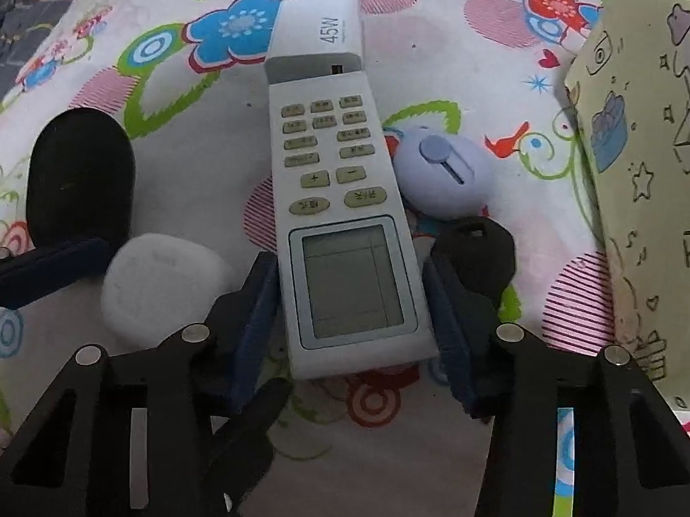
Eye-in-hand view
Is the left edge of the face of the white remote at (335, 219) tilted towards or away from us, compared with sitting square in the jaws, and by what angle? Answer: 2 degrees away from us
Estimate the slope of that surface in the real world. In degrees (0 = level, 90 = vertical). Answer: 1 degree
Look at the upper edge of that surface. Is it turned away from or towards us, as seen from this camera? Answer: away from us
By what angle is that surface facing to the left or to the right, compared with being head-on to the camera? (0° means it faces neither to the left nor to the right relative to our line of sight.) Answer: 5 degrees to the left
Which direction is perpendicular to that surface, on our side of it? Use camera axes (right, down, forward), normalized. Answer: (-0.05, -0.34, -0.94)
